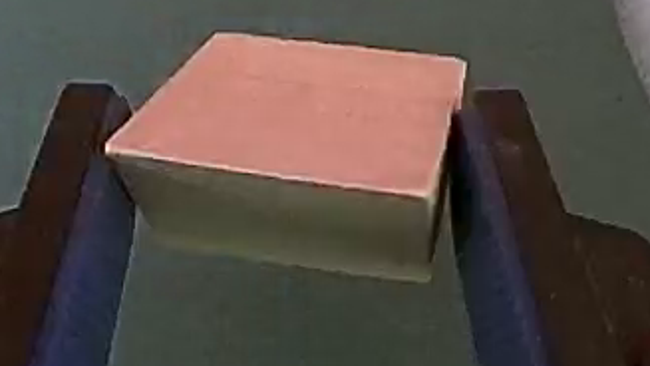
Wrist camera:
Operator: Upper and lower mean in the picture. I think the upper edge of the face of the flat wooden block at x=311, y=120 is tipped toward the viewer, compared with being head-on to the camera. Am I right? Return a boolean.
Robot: False
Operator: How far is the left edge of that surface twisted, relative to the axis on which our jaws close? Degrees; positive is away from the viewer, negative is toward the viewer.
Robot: -2
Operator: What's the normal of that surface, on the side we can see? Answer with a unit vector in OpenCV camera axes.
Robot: x=0.05, y=-0.82, z=-0.57
